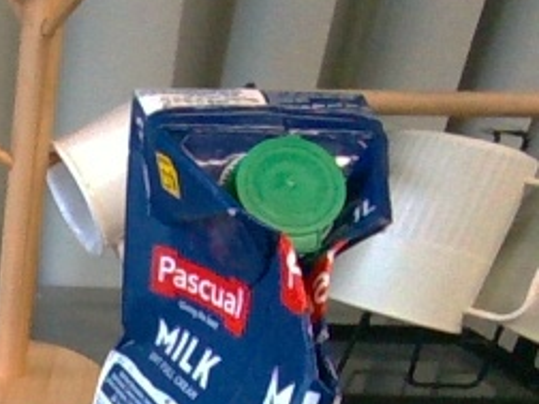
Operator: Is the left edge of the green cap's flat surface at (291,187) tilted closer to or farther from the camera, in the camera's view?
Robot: Closer
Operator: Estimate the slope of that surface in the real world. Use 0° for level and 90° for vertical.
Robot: 41 degrees
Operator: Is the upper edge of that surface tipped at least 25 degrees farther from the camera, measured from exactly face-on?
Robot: Yes
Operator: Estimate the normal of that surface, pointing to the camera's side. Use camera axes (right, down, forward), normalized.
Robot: (0.23, -0.62, -0.75)
